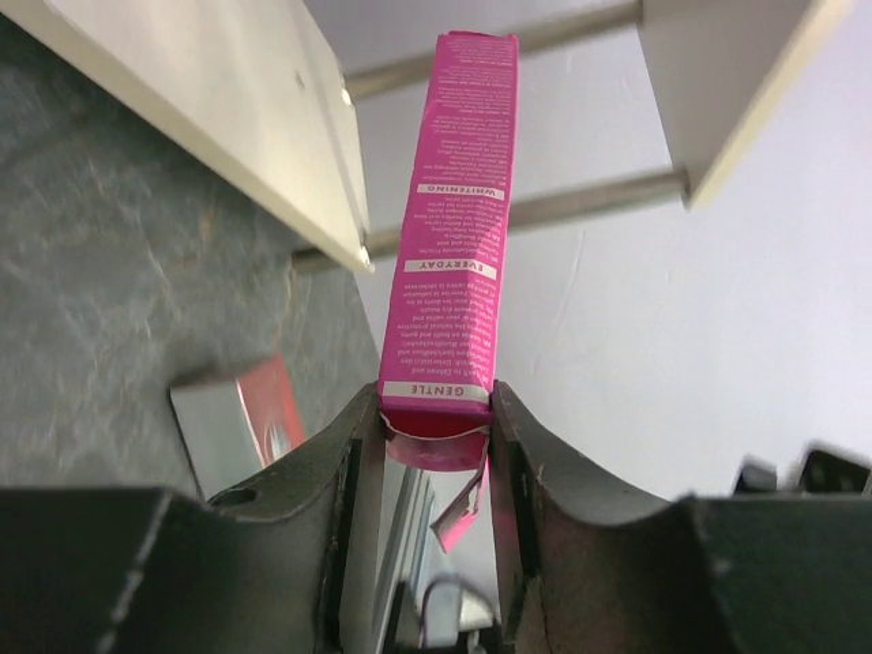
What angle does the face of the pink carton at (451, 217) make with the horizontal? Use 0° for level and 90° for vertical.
80°
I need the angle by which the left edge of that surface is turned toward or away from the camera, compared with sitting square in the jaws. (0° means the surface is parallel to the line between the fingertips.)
Away from the camera by 4°
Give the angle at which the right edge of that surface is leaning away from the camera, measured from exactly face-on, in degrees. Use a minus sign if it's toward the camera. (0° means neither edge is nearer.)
-4
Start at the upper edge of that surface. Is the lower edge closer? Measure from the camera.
Yes
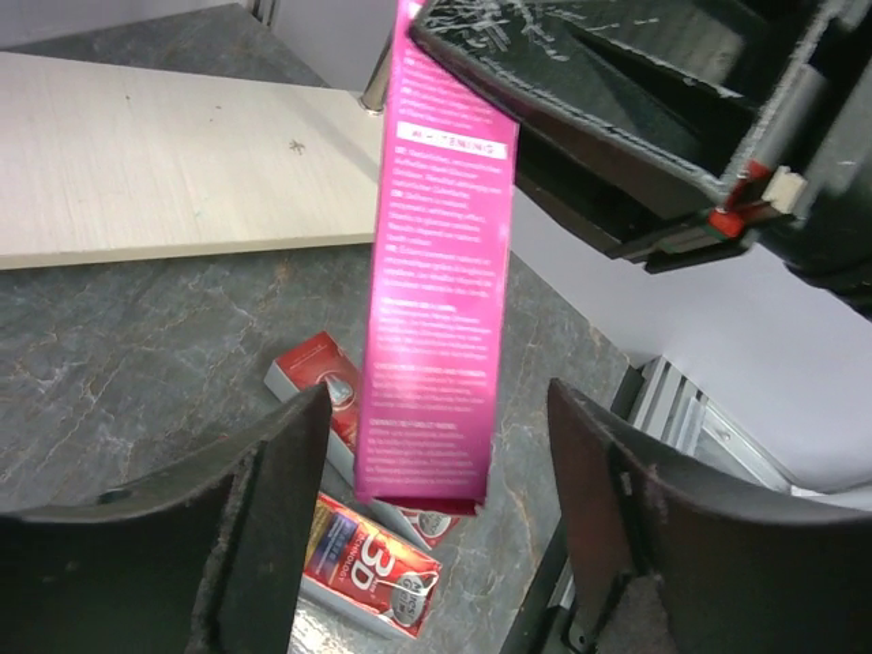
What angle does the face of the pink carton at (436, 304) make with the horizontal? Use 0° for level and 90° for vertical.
31°
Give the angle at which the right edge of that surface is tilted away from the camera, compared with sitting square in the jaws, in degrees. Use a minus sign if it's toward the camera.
15
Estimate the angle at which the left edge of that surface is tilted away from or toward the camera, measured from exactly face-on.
Toward the camera by 14°
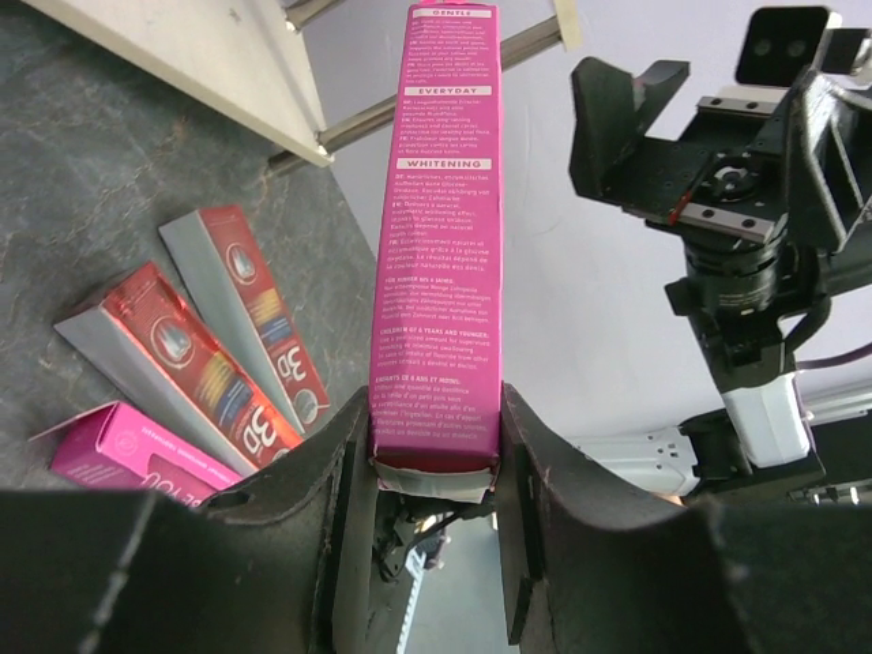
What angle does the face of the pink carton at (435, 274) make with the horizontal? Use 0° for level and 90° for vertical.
66°
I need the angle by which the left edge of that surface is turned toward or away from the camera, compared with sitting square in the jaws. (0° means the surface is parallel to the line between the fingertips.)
0°
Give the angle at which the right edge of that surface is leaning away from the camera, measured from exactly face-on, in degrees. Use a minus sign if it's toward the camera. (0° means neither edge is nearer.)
-1
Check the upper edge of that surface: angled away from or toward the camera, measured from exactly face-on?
Away from the camera
